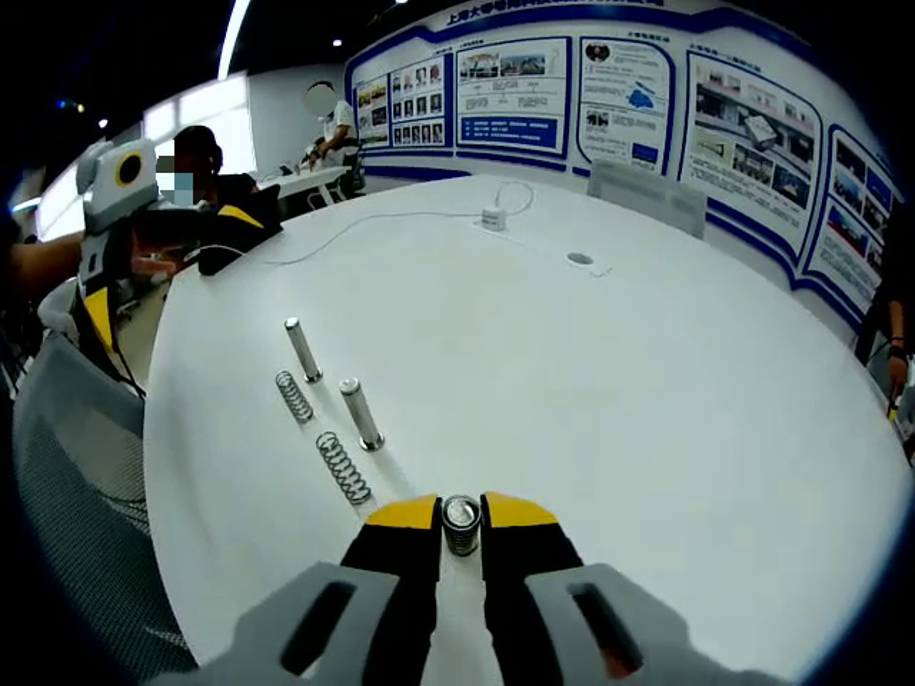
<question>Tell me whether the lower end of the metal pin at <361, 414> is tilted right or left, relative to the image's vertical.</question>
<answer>Right</answer>
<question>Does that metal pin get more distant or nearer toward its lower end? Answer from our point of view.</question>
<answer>More distant</answer>
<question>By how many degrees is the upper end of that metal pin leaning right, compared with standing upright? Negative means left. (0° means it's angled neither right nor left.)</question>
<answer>0</answer>
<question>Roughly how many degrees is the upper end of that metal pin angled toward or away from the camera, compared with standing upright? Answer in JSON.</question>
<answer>{"direction": "toward", "degrees": 1}</answer>
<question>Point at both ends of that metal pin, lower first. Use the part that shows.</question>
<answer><376, 449> and <347, 378></answer>
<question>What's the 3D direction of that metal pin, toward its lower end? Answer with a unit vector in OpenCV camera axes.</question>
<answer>x=0.00, y=0.76, z=0.65</answer>
